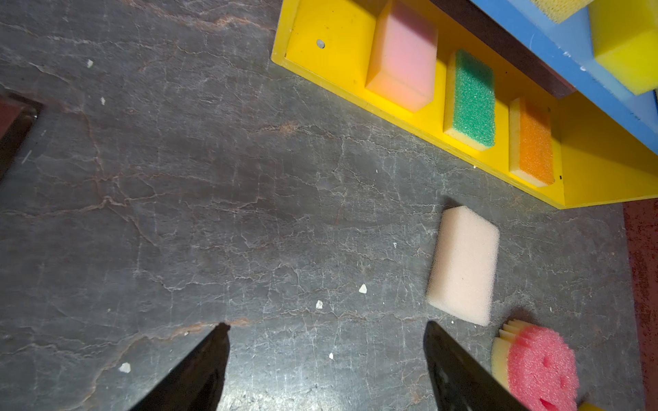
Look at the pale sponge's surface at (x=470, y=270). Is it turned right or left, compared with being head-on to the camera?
right
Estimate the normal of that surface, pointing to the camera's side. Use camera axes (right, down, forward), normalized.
(0.34, -0.18, -0.92)
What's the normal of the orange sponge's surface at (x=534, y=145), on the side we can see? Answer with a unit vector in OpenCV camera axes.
(0.31, -0.19, -0.93)
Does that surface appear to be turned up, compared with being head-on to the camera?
yes
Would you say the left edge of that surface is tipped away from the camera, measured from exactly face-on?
no
